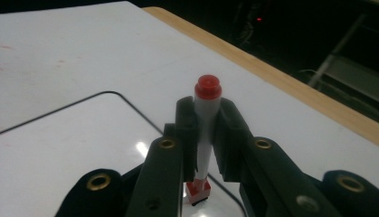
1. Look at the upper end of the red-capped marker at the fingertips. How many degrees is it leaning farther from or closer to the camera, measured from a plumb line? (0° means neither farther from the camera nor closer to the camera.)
Farther by 4°
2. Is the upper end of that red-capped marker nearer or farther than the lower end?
Nearer
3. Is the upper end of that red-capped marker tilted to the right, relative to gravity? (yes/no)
No
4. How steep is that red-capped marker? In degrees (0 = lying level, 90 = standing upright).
78°
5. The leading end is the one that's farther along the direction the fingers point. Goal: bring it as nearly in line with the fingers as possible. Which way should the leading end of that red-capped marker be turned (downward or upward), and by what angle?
Turn it up by 73°
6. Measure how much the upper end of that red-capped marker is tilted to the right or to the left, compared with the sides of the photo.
Right by 5°
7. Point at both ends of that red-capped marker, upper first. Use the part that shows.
(210, 75) and (199, 205)
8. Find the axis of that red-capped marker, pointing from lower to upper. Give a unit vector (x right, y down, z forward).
[0.02, -0.82, -0.57]
